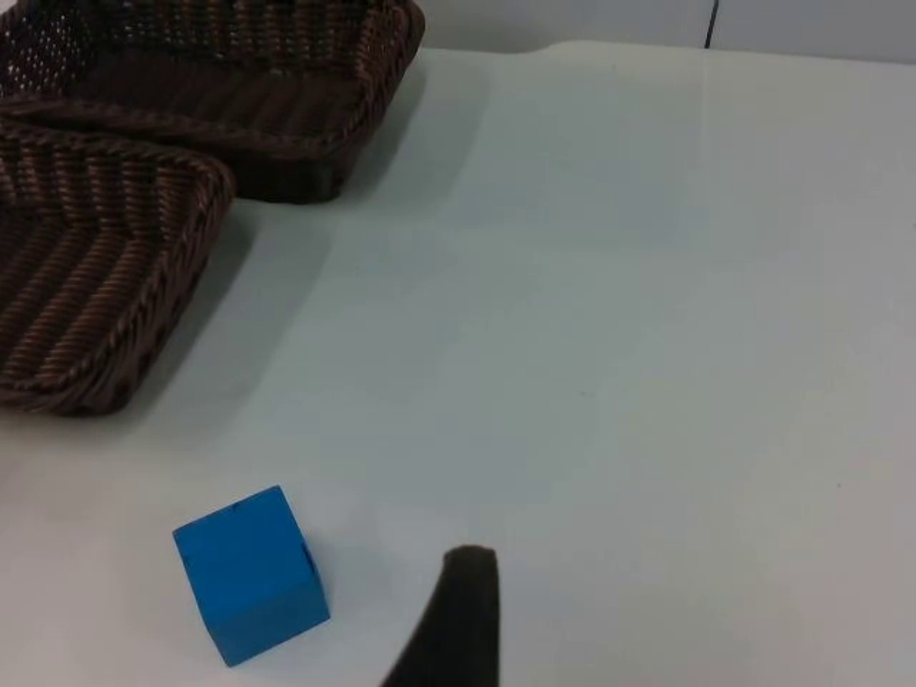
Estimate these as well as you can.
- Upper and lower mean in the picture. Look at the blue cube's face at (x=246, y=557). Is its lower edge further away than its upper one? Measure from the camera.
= No
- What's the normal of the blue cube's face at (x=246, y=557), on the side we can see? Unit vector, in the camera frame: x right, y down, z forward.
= (0.00, -0.66, -0.75)
